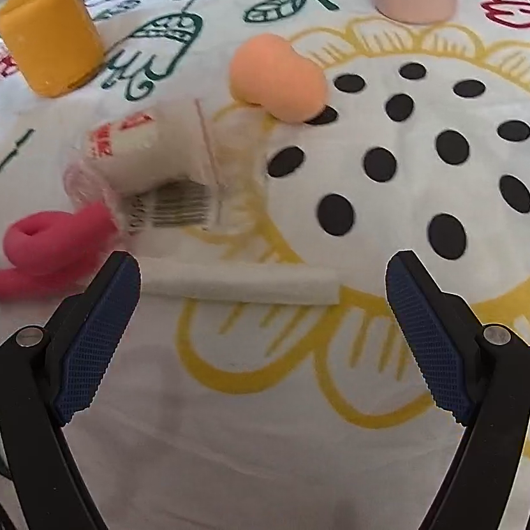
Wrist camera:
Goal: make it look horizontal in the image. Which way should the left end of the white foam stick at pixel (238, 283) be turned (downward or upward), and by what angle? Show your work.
Ends: left (135, 271); right (341, 289)
Result: Turn it down by 5 deg.
